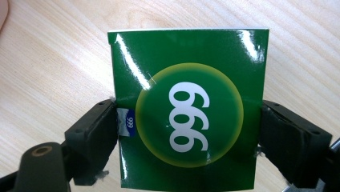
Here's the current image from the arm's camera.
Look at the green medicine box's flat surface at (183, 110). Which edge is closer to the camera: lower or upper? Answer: the upper edge
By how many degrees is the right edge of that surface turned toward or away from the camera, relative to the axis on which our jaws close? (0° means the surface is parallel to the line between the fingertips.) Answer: 2° toward the camera
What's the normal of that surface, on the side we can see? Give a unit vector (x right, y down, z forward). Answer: [-0.03, 0.21, -0.98]
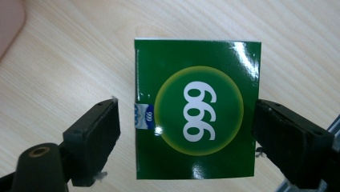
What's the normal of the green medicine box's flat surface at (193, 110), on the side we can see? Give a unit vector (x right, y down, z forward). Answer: [0.03, 0.10, -0.99]
